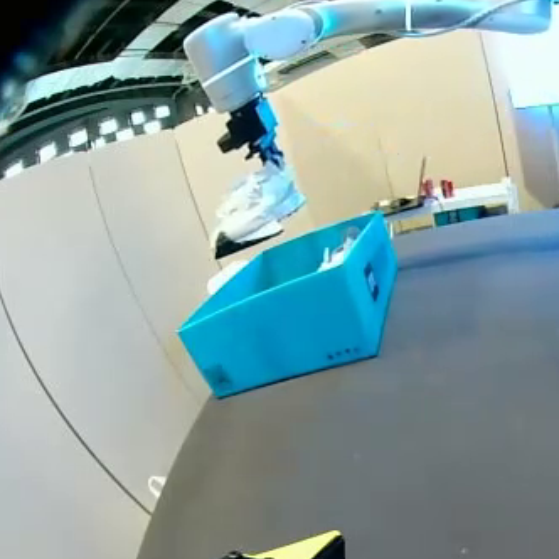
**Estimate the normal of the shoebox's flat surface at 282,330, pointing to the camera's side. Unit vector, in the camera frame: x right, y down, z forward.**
x=-0.33, y=0.39, z=-0.86

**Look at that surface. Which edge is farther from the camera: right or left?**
Left

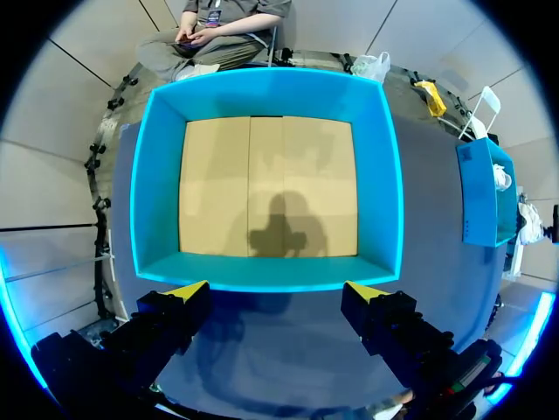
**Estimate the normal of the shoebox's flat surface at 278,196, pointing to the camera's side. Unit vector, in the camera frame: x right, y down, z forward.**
x=0.02, y=-0.02, z=-1.00

